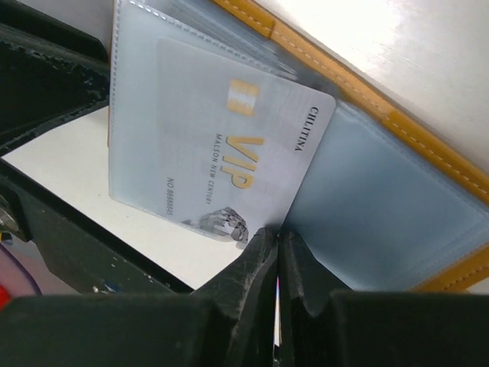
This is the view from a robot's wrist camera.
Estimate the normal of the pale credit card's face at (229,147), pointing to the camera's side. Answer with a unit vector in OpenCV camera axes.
[-0.35, 0.59, -0.73]
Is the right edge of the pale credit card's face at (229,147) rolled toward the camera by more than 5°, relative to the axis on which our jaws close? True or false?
True
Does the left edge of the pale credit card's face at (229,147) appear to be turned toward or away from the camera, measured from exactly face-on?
Away
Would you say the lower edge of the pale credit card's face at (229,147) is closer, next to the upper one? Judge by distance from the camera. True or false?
False
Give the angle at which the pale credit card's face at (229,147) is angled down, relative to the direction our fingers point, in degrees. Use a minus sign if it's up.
-11
